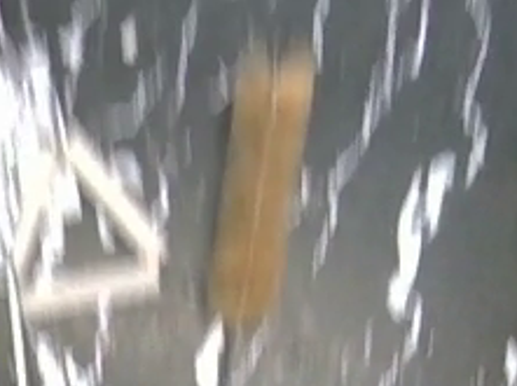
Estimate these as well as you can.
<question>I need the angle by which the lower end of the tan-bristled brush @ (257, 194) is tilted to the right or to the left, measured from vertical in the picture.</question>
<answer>left by 6°</answer>
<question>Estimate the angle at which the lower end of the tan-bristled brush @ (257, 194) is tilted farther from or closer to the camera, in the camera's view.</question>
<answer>closer by 8°</answer>
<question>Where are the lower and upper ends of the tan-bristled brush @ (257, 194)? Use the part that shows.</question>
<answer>(243, 326) and (272, 52)</answer>
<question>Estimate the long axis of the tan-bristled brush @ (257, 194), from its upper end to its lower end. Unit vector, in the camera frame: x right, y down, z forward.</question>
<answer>[-0.06, 0.99, -0.14]</answer>
